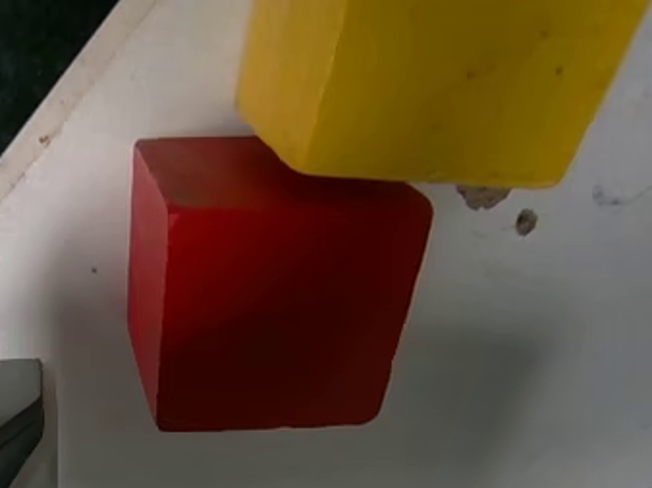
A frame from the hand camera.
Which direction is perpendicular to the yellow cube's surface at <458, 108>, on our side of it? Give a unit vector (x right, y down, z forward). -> x=0.35, y=0.41, z=-0.84
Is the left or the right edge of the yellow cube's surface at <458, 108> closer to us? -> left
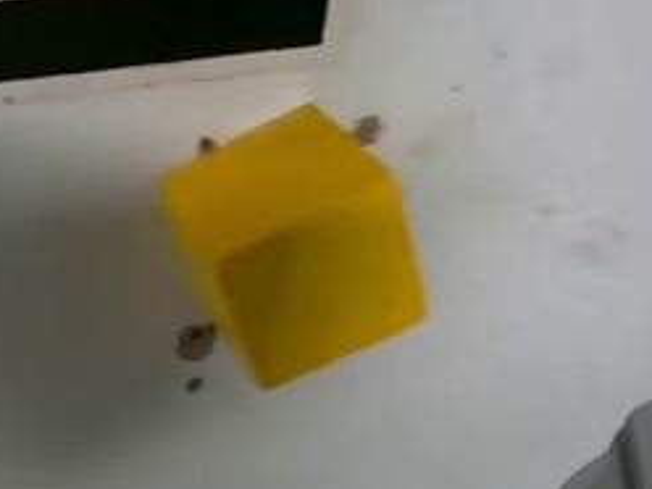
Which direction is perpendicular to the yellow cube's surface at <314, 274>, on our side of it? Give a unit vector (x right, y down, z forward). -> x=0.36, y=0.41, z=-0.84
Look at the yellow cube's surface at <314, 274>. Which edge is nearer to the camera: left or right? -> left
